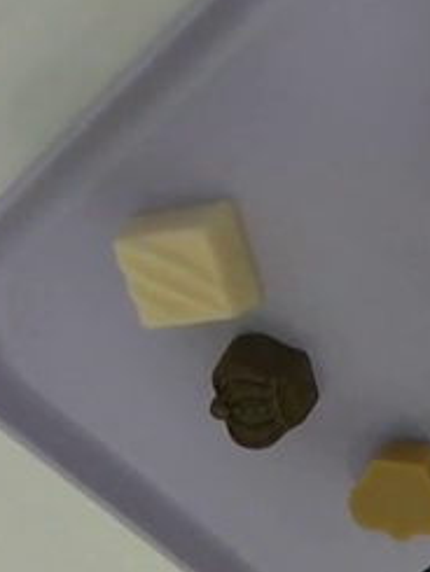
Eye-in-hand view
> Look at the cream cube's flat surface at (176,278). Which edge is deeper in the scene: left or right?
left
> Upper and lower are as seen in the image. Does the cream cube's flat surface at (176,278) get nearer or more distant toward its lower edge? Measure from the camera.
more distant
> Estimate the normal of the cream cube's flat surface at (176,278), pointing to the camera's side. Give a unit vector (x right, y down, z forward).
(-0.33, 0.33, -0.88)
